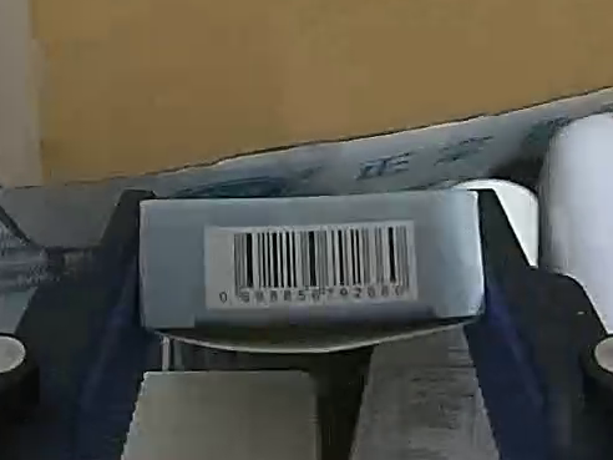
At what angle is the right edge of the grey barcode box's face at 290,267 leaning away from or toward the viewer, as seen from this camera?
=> 4 deg away from the viewer.
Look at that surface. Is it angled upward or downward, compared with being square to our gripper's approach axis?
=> Upward.
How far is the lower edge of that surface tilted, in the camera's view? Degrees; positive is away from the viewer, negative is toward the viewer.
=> -7
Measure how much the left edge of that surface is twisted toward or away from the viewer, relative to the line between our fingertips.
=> 4 deg toward the viewer.
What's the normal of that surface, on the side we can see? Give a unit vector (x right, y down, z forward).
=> (0.09, -0.16, -0.98)
